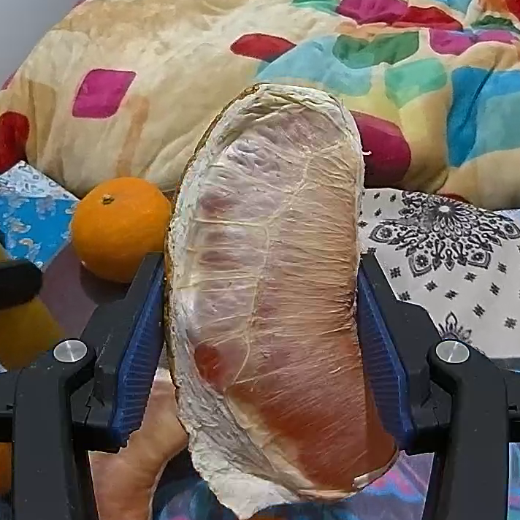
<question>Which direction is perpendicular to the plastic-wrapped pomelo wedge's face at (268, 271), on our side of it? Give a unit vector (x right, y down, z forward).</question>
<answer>x=0.04, y=-0.16, z=-0.99</answer>
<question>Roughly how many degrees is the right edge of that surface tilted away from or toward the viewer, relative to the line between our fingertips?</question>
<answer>2 degrees away from the viewer.</answer>
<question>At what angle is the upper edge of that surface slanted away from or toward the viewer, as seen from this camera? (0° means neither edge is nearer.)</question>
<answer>8 degrees away from the viewer.</answer>
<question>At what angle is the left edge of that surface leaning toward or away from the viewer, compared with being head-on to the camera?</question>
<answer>4 degrees toward the viewer.</answer>
